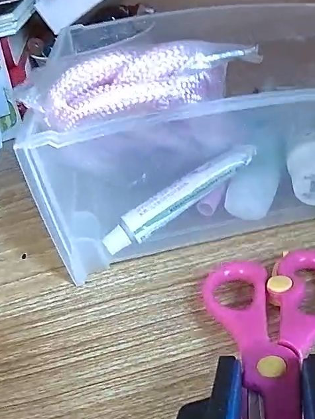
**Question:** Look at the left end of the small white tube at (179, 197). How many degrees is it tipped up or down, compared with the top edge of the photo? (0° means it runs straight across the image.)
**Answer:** 34° down

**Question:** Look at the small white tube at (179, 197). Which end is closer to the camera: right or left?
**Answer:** Right

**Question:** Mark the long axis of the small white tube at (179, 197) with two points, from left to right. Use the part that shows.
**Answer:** (105, 249) and (255, 147)

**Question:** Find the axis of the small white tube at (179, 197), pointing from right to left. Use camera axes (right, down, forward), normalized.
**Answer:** x=-0.77, y=0.53, z=0.35

